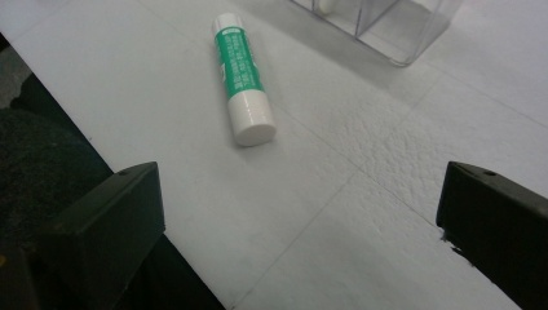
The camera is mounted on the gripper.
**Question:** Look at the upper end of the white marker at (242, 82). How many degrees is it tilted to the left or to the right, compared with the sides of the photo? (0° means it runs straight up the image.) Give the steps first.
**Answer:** Ends: upper (225, 13); lower (258, 144)
Result: 14 degrees left

